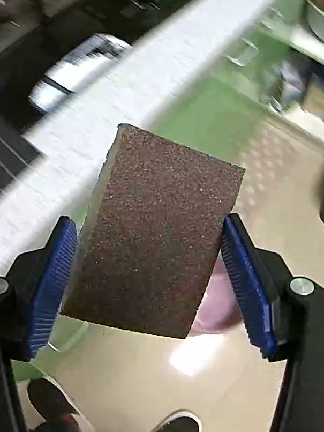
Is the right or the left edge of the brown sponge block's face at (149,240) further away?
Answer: Right.
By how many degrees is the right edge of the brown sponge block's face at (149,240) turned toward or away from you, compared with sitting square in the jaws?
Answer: Away by 13°.
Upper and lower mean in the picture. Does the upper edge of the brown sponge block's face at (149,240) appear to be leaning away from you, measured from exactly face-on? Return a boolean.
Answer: False
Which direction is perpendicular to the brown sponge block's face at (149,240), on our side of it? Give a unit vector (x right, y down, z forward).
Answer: [0.28, 0.17, -0.95]
